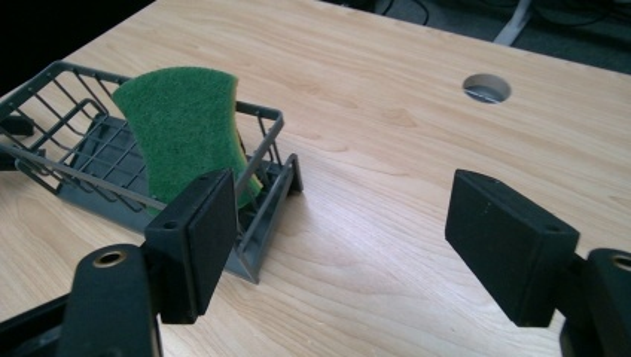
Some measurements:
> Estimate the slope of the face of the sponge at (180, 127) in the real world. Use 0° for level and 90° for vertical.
46°.
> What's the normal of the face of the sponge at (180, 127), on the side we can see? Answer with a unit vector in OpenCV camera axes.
[0.05, 0.20, -0.98]
